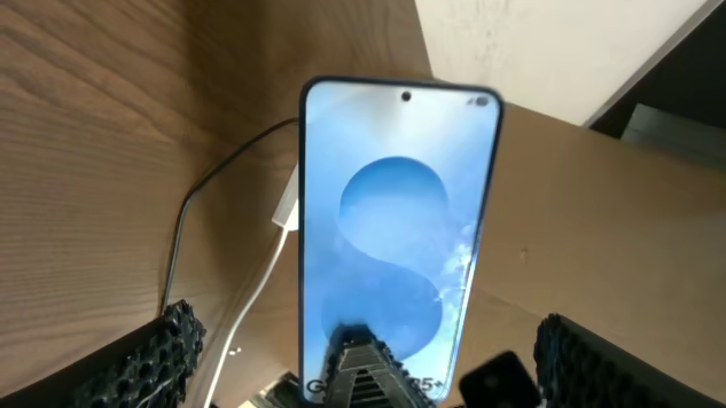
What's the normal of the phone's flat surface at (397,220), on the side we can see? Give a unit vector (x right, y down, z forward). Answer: (0.04, 0.38, -0.92)
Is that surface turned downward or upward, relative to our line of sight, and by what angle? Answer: downward by 25 degrees
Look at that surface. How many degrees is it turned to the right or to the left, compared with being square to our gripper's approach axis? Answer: to the right by 3 degrees
